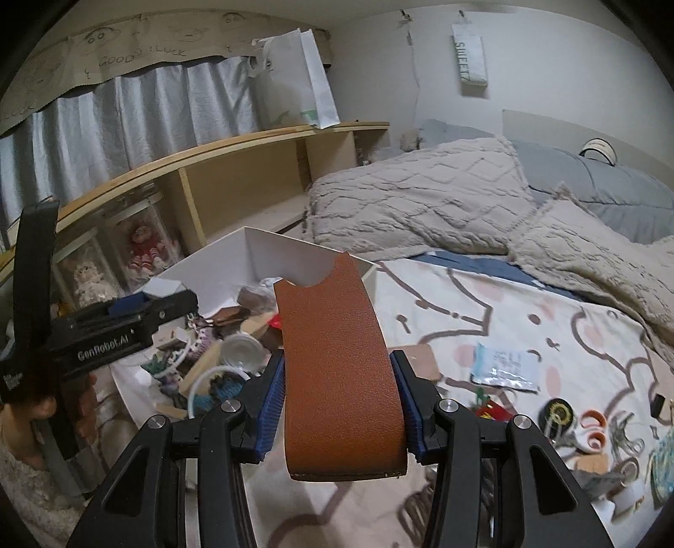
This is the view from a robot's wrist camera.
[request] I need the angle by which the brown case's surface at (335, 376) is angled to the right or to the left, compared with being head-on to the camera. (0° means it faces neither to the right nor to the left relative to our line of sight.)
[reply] 6° left
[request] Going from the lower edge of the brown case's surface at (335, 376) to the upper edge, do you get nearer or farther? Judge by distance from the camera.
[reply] farther
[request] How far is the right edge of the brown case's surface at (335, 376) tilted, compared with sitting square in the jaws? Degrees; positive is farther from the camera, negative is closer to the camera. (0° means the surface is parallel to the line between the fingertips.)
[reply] -5
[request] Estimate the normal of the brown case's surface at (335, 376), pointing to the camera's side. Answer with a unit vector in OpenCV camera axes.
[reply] x=-0.09, y=-0.71, z=-0.70
